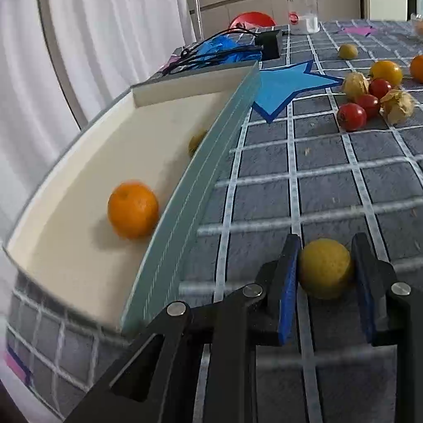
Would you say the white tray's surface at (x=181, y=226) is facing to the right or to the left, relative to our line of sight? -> right
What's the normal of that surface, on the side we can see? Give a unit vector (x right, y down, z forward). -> x=0.91, y=0.05, z=-0.42
